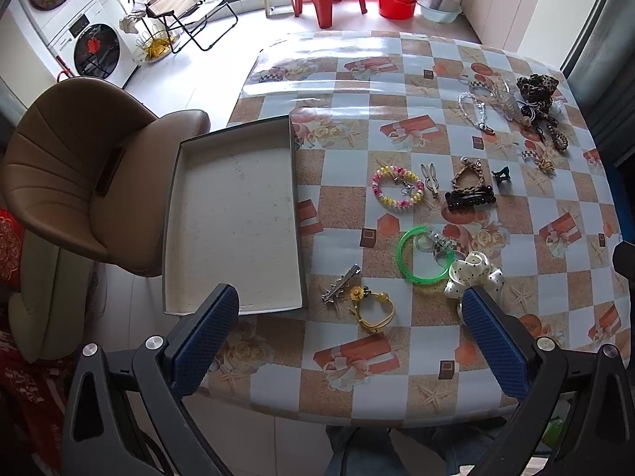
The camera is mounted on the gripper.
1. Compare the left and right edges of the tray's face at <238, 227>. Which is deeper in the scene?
Left
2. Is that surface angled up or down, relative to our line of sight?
Up
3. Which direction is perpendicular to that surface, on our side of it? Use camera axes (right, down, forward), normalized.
[-0.15, -0.26, -0.95]
